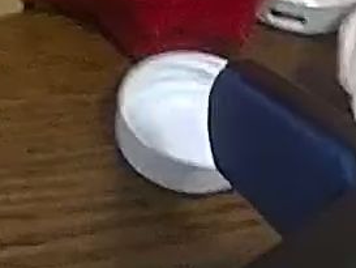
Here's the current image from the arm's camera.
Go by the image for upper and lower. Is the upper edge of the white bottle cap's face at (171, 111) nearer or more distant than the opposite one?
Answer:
More distant.
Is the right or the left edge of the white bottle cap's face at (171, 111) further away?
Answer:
The right edge.
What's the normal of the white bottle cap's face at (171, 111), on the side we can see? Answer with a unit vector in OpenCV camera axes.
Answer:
[0.22, -0.65, -0.72]
